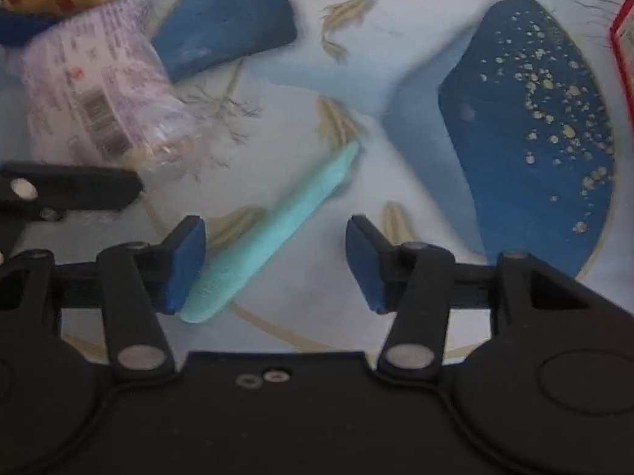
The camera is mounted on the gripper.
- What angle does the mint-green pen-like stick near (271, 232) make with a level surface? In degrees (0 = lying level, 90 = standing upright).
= 4°.
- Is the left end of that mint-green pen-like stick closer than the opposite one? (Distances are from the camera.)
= Yep.
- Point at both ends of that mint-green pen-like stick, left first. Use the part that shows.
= (182, 318) and (359, 143)
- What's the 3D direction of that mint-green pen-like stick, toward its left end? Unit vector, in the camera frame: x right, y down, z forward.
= (-0.64, 0.69, -0.35)
